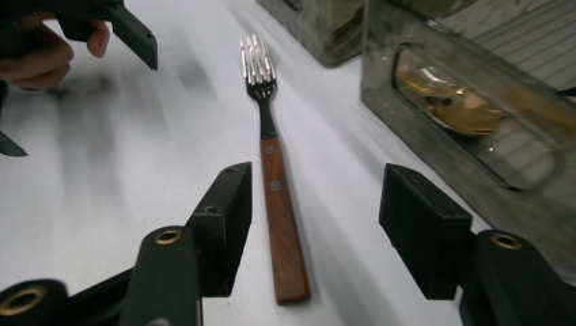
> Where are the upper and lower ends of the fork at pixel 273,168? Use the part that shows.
251,36 and 295,302
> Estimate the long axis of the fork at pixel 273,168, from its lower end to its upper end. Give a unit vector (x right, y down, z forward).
x=-0.16, y=-0.76, z=0.63
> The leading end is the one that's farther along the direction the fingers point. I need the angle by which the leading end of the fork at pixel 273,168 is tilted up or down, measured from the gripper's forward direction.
Up by 32 degrees.
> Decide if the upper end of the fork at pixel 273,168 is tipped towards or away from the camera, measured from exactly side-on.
Away from the camera.
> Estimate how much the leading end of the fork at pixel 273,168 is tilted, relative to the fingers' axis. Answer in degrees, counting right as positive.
-11
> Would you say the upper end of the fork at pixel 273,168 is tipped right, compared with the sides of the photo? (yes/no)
No.
